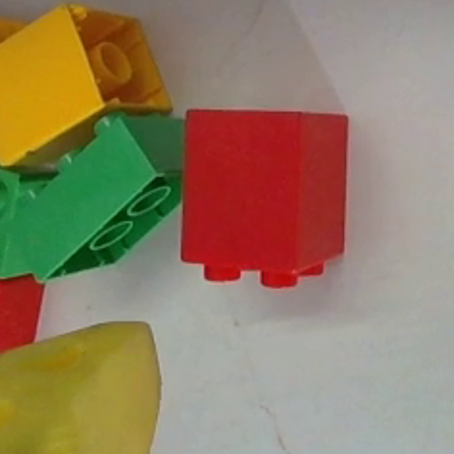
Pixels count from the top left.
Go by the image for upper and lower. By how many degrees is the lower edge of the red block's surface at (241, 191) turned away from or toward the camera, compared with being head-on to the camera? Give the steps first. Normal (right, down, forward): [-0.49, 0.10, -0.87]
Result: away by 4 deg
